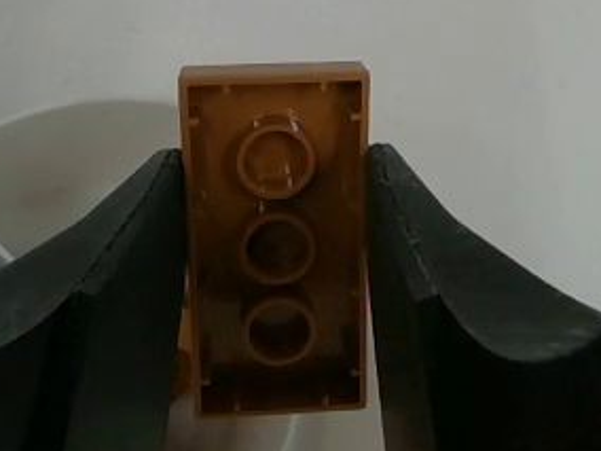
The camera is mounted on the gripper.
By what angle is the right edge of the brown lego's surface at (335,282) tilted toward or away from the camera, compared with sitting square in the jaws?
away by 5 degrees

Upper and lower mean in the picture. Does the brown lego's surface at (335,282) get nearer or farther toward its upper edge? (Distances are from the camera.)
nearer

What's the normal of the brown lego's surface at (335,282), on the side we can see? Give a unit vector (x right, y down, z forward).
x=0.07, y=0.38, z=-0.92

